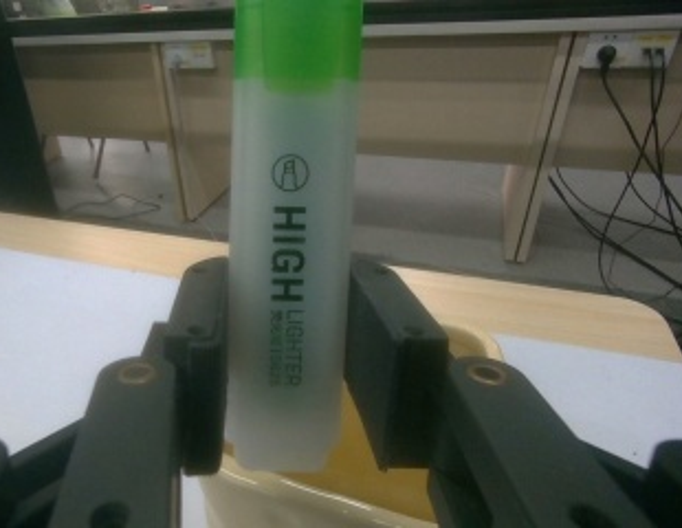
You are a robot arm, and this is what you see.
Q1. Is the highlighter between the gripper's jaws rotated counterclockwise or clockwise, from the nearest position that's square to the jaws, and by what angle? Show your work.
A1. Ends: upper (304, 0); lower (279, 471)
Axis, lower to upper (right, down, forward): x=0.07, y=-0.98, z=-0.20
Fingers: x=-0.19, y=-0.31, z=0.93
Result: CW by 1°

